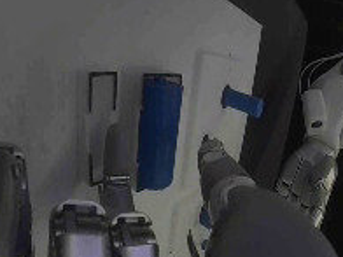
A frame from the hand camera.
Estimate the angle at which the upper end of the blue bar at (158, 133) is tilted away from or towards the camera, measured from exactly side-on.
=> 19° towards the camera
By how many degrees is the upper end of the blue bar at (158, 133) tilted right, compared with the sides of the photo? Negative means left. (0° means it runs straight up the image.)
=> 6
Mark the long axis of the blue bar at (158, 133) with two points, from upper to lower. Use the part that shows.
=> (165, 72) and (152, 193)
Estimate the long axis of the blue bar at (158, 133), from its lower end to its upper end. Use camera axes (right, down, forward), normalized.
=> x=0.15, y=-0.95, z=-0.28
